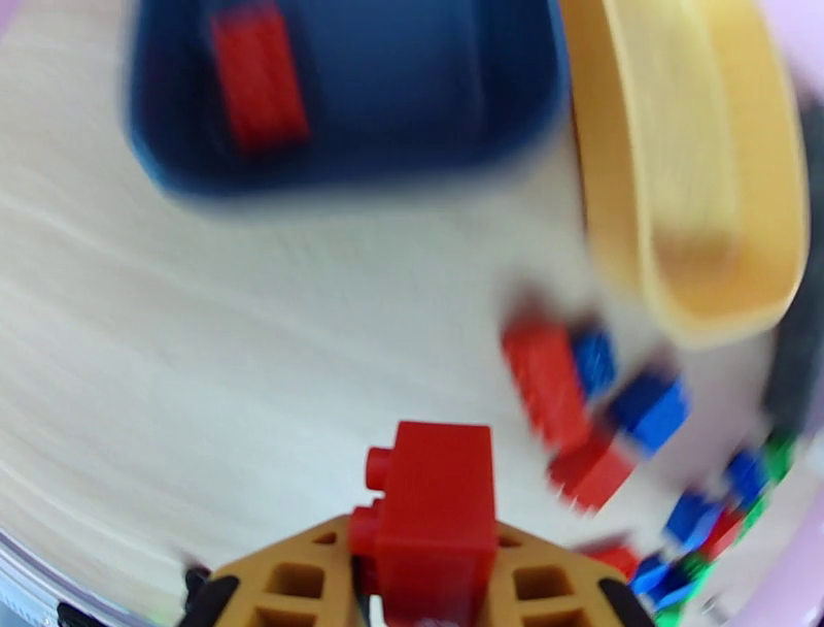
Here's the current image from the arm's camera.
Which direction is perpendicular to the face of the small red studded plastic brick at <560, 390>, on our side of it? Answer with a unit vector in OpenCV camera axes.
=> (0.15, 0.18, -0.97)
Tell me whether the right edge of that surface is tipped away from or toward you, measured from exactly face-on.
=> Away.
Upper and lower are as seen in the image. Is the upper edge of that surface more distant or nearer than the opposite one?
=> Nearer.
